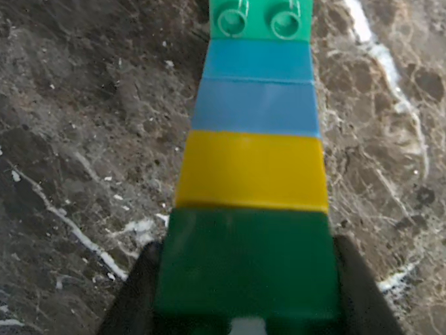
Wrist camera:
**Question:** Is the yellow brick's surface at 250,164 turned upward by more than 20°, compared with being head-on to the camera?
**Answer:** Yes.

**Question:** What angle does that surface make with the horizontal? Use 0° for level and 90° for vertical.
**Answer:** 86°.

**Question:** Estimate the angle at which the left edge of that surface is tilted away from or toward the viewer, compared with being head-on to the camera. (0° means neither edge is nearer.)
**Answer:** 0°.

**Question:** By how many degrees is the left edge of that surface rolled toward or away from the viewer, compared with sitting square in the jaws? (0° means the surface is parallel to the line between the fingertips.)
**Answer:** Away from the viewer by 1°.

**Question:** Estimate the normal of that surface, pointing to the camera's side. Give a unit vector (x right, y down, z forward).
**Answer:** x=-0.04, y=-0.63, z=-0.77

